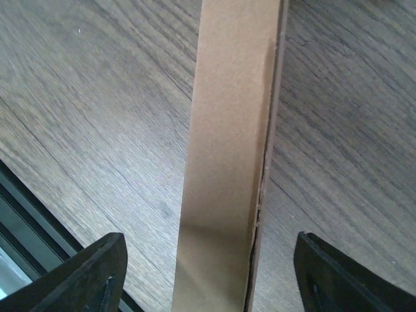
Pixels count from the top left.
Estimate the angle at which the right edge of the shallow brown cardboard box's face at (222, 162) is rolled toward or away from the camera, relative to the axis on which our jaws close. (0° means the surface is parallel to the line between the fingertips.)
20 degrees toward the camera.
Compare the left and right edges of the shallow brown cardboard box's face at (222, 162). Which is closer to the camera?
The right edge.
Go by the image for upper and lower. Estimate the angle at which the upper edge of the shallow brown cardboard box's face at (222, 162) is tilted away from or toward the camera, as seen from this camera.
2 degrees toward the camera.
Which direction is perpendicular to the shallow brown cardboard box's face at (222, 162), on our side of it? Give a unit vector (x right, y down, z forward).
[-0.35, 0.01, -0.94]
